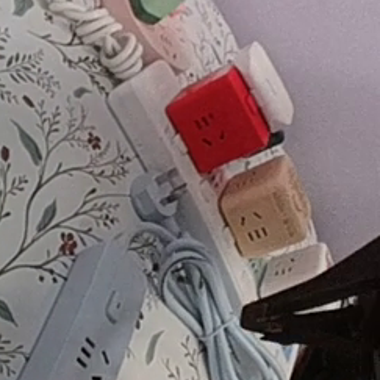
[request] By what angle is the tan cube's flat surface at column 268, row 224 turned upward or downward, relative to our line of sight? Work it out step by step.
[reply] Normal (right, down, forward): (-0.30, 0.39, -0.87)
Result: downward by 26 degrees
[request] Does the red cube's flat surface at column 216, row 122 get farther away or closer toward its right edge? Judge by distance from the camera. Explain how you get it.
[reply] Normal (right, down, forward): (-0.28, 0.38, -0.88)
Result: closer
